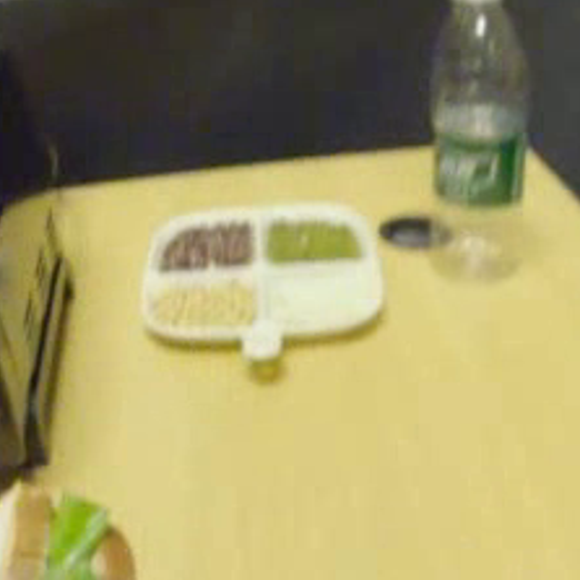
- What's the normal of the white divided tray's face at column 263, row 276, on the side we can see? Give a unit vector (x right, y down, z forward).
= x=-0.07, y=-0.79, z=-0.61
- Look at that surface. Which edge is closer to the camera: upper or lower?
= Lower
